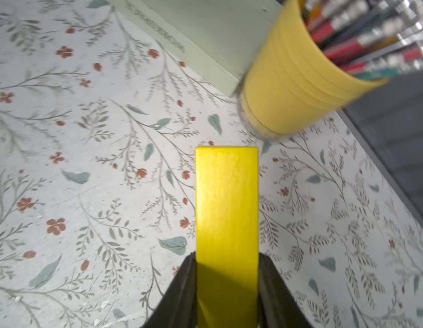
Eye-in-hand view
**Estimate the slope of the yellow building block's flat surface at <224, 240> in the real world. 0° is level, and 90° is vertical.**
21°

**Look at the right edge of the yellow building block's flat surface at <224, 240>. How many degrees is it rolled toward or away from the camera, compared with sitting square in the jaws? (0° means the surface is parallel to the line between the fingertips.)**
away by 1°

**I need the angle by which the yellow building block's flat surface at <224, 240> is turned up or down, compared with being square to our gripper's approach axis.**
up by 29°

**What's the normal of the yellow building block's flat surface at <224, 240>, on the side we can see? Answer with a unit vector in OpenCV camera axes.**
(-0.09, -0.03, -1.00)

